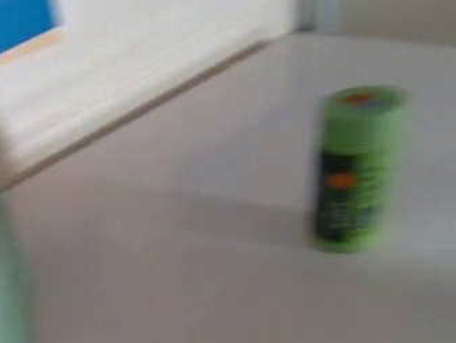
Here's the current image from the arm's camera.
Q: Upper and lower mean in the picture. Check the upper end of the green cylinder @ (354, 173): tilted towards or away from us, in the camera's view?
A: towards us
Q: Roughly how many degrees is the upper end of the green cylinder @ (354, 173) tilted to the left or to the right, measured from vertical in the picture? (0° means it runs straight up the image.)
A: to the right by 9°
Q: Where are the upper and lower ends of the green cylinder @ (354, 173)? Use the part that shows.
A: (369, 87) and (341, 251)
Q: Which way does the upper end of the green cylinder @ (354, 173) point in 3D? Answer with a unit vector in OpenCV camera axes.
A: [-0.04, -0.88, -0.47]
